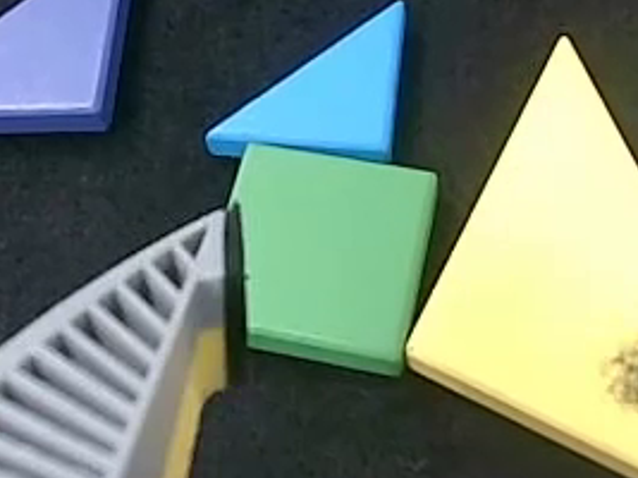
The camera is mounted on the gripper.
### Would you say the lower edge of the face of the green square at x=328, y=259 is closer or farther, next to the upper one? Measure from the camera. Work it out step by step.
Normal (right, down, forward): [-0.09, -0.36, -0.93]
Result: closer

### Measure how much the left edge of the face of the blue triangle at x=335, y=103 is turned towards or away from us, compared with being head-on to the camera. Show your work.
Normal (right, down, forward): [-0.10, -0.38, -0.92]
Result: away from us by 6 degrees

